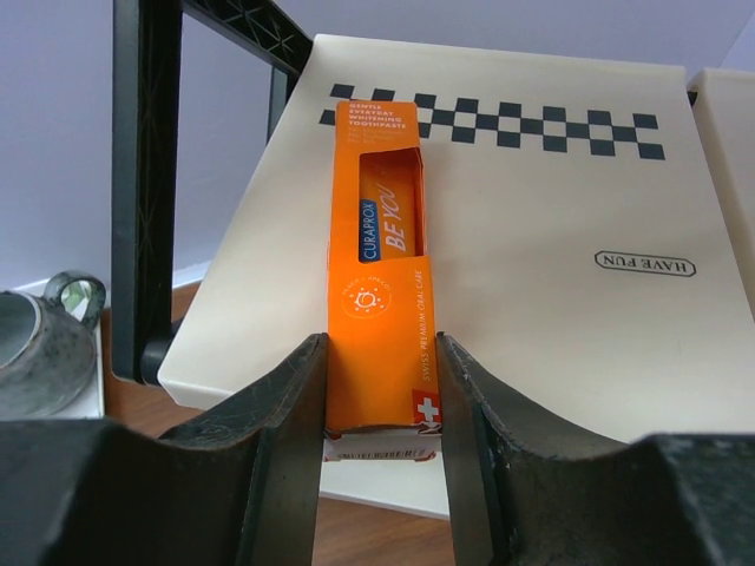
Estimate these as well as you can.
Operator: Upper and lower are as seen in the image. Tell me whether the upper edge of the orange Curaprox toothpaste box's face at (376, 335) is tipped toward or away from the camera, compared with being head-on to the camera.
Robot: Away.
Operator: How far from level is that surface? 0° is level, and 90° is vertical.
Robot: 1 degree.
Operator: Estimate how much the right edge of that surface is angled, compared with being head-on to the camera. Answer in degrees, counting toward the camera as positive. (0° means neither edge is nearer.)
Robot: 1
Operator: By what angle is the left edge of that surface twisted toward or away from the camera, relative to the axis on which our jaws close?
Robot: 0 degrees.
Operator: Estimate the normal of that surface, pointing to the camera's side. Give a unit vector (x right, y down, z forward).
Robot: (-0.01, -0.57, -0.82)
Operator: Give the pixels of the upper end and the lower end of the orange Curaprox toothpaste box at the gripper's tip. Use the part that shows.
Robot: (377, 101) and (382, 460)
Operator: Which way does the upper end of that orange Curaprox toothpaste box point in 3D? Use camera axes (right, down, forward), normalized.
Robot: (-0.01, -0.78, 0.63)
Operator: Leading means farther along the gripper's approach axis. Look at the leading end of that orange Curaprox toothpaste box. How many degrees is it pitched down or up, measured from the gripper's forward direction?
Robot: Up by 2 degrees.
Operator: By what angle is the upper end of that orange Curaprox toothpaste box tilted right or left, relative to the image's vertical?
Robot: Left by 1 degree.
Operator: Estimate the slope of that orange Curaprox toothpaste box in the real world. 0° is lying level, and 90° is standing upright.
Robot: 5 degrees.
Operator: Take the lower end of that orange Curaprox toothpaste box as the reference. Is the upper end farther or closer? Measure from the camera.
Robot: Farther.
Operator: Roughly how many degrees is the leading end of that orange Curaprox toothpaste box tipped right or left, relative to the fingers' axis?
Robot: Left by 1 degree.
